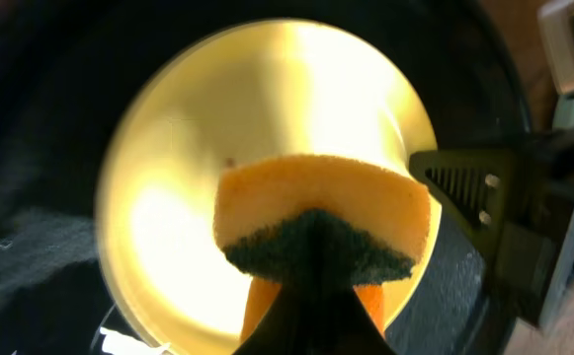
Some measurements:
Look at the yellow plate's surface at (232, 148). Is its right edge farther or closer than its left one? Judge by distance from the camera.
Farther.
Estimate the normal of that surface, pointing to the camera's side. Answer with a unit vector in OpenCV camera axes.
(0.33, 0.15, -0.93)
